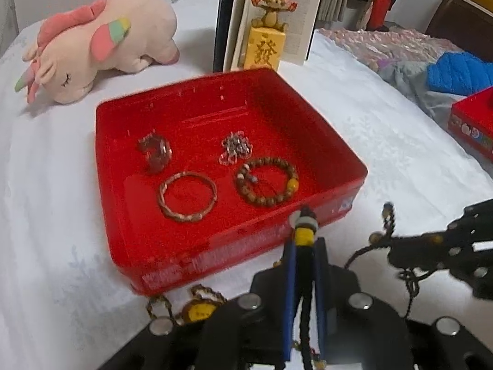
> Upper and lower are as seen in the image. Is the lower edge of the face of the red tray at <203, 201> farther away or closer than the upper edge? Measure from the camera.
Closer.
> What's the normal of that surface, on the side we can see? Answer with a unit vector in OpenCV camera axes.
x=0.05, y=-0.64, z=-0.77
